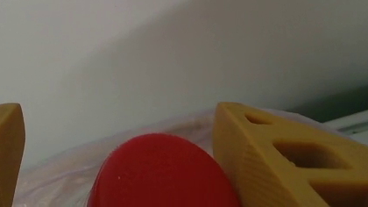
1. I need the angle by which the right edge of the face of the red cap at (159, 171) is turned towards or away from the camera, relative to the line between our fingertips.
Away by 6°
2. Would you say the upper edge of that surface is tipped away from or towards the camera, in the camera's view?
Away
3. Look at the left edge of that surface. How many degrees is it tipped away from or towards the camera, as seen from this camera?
Towards by 11°
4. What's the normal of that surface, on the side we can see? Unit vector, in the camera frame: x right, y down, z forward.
x=0.21, y=-0.64, z=-0.74
